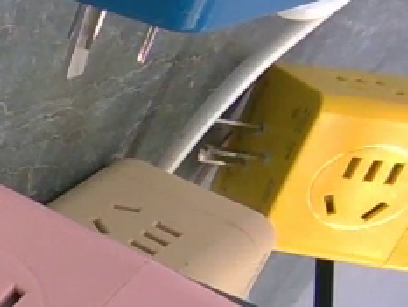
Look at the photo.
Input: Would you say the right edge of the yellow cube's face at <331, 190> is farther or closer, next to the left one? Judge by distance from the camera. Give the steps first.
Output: Normal (right, down, forward): [0.27, 0.36, -0.89]
Result: Farther
